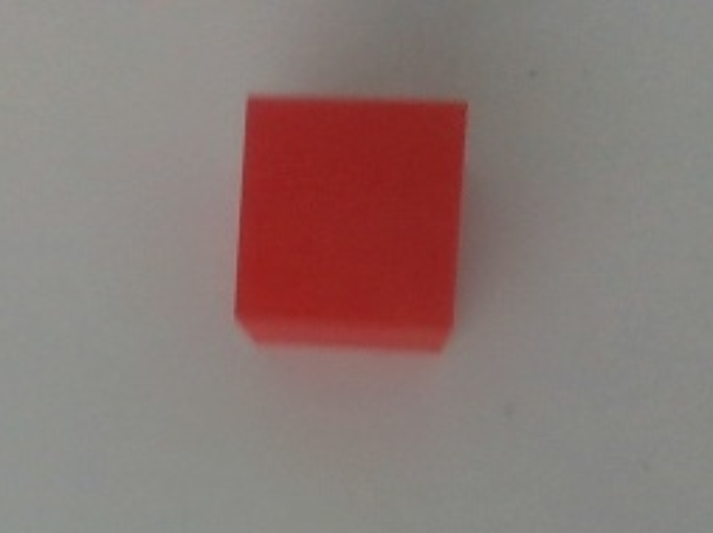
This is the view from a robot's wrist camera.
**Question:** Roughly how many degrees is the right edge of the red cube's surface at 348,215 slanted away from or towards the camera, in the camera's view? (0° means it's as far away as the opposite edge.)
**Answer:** 1 degree towards

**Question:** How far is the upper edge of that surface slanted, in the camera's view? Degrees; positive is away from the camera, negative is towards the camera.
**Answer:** 10

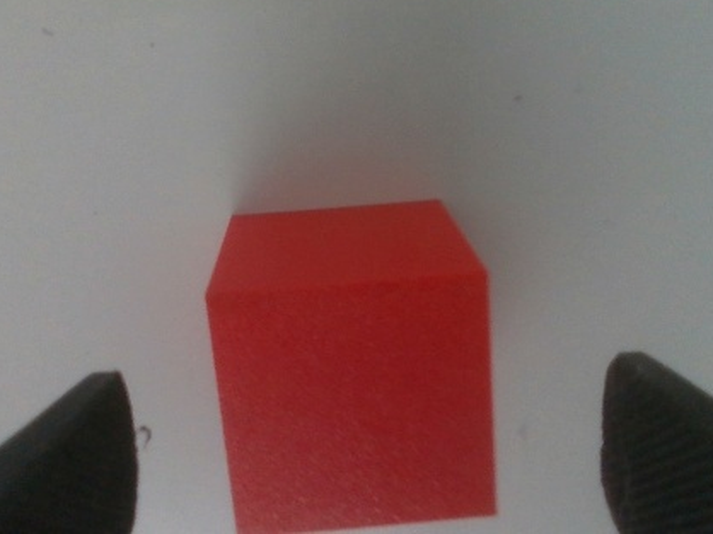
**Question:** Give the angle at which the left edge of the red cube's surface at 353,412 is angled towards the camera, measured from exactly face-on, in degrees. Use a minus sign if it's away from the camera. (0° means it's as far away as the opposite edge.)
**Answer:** 2

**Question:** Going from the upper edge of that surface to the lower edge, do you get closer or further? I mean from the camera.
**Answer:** further

